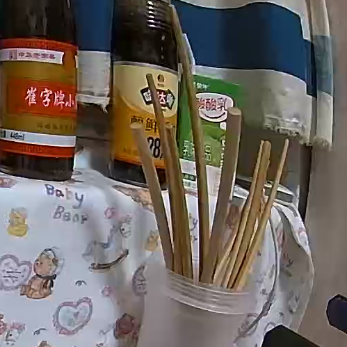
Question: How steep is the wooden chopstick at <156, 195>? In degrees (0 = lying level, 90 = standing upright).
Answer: 58°.

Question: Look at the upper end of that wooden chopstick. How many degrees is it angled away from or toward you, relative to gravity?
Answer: 26° toward.

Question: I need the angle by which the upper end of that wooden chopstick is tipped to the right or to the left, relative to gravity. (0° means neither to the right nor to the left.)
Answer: 21° left.

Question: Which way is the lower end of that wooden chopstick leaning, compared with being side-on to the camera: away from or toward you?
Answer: Away.

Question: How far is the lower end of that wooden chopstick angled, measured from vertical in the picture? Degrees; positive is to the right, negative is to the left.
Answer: 13

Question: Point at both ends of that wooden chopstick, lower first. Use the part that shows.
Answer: <170, 270> and <135, 122>

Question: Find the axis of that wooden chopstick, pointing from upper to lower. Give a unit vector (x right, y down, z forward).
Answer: (0.20, 0.86, 0.48)

